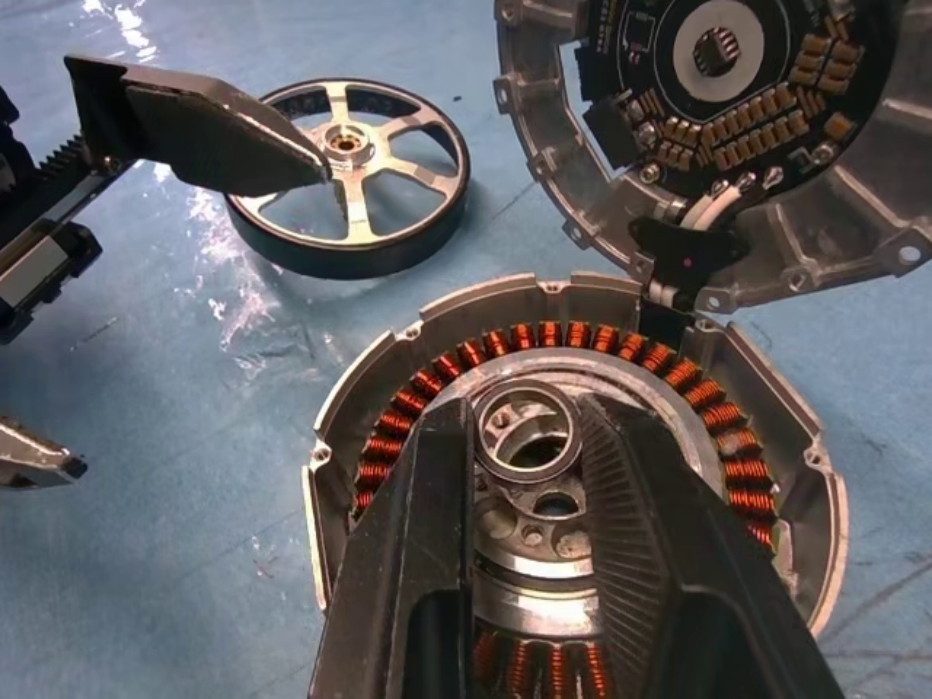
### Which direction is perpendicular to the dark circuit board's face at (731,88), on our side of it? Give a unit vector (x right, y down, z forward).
[-0.67, 0.53, -0.52]

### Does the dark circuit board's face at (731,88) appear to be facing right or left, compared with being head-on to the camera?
left

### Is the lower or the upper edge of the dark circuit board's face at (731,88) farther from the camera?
the lower edge

